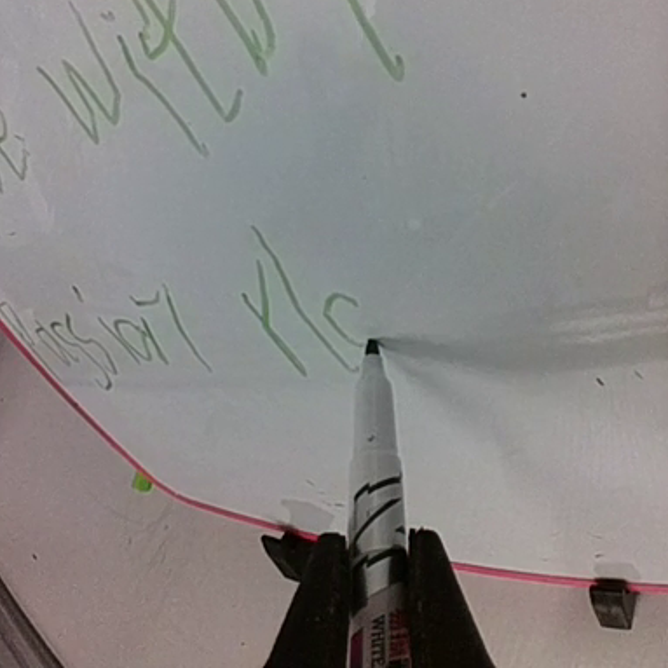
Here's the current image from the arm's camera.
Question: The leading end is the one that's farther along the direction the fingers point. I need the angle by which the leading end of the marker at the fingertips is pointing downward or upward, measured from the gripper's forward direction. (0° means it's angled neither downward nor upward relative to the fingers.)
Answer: 5 degrees downward

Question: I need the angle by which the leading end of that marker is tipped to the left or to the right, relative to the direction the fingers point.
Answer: 2 degrees to the left

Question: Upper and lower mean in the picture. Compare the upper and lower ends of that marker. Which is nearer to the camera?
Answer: The lower end

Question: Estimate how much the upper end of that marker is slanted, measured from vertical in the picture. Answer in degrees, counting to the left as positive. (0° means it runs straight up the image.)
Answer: 2

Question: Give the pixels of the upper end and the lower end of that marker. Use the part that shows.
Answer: (371, 340) and (384, 667)

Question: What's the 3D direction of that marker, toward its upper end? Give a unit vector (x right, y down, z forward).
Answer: x=0.04, y=-0.48, z=0.87

